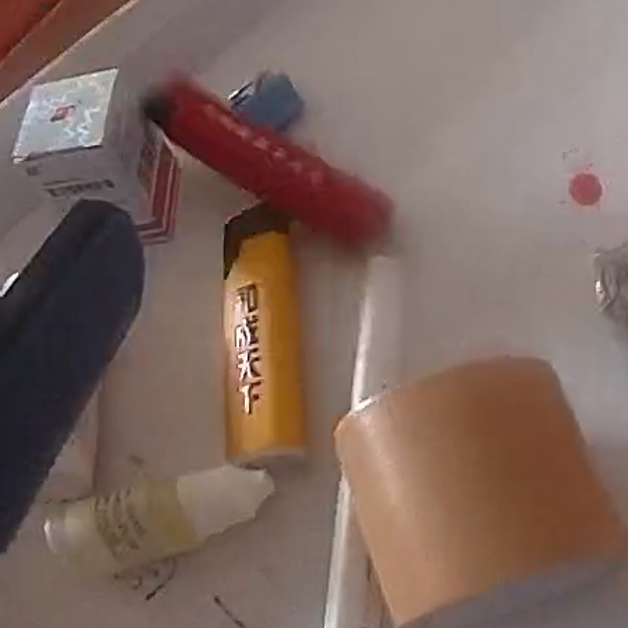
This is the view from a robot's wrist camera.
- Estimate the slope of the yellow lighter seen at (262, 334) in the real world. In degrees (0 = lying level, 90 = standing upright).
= 0°.
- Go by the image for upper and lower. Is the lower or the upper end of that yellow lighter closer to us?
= The lower end.
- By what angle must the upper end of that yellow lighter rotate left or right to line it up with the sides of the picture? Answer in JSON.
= {"turn": "right", "degrees": 1}
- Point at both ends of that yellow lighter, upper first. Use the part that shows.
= (262, 203) and (266, 465)
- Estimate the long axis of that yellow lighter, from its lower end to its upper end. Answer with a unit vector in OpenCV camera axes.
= [-0.03, -0.88, 0.48]
